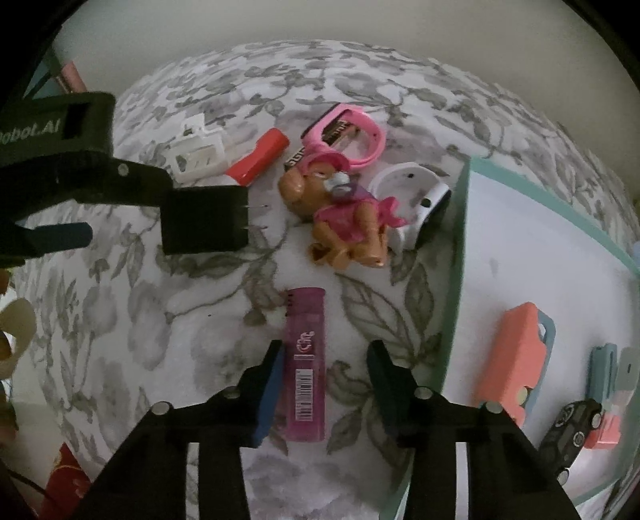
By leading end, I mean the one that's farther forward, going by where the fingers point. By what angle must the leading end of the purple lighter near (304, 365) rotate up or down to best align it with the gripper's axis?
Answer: Turn it 53° down.
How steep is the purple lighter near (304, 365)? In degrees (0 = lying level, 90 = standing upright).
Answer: 4°.
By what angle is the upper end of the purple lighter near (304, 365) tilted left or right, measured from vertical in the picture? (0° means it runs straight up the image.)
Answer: 2° left.
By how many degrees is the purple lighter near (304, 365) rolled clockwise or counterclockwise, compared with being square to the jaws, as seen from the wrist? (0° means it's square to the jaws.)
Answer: 3° counterclockwise.
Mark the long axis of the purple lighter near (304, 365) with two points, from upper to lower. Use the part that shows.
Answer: (303, 287) and (307, 441)
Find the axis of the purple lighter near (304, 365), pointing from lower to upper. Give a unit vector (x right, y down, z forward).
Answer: x=-0.03, y=-0.89, z=0.46
